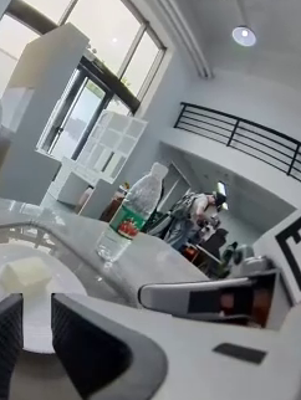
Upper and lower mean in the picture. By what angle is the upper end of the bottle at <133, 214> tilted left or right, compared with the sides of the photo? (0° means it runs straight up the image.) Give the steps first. Ends: upper <162, 165>; lower <101, 259>
Result: 33° right
